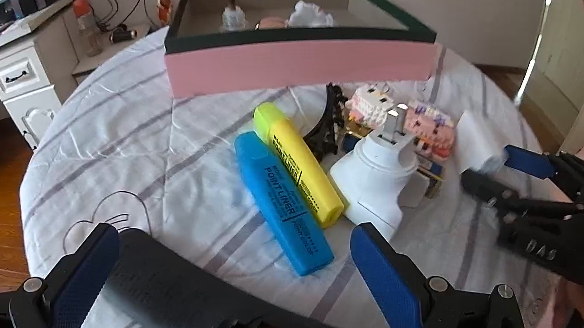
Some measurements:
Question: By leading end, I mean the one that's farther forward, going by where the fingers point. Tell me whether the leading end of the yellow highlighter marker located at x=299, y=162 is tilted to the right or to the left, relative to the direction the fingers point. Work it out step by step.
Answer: Ends: upper x=259, y=104; lower x=337, y=221
Axis, lower to upper (right, down, forward): [-0.44, -0.68, 0.59]
Fingers: [-0.21, -0.33, 0.92]
Result: Left.

